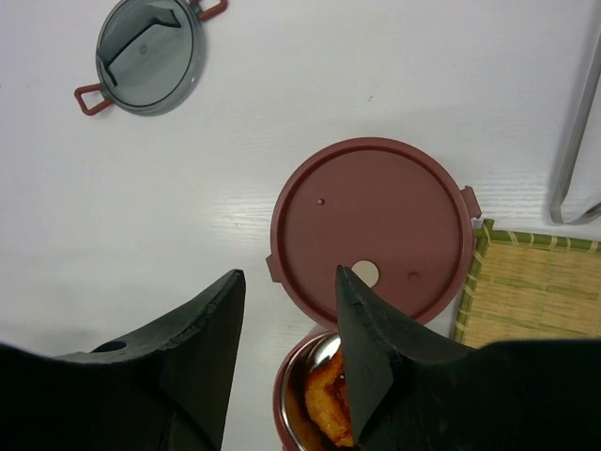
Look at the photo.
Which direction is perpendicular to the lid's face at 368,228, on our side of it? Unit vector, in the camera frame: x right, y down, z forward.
[-0.30, 0.02, -0.95]
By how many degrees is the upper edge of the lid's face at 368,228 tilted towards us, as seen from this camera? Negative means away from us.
1
